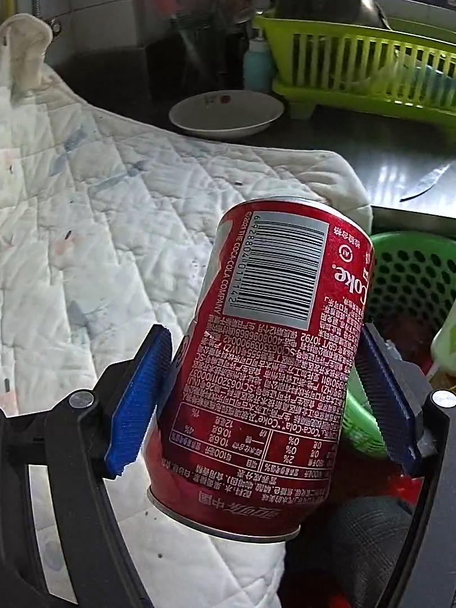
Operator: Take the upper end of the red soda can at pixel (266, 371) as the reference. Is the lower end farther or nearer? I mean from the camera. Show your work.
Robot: Ends: lower (221, 536); upper (305, 199)
Axis, upper to lower (right, down, forward): x=-0.27, y=0.92, z=-0.28
Result: nearer
